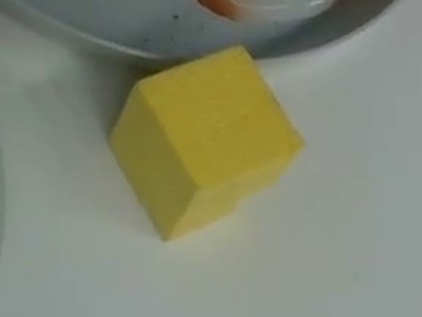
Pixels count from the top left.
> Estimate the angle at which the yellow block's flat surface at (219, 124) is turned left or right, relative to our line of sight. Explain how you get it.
Normal (right, down, forward): x=0.30, y=-0.43, z=-0.85
Result: Right by 20 degrees
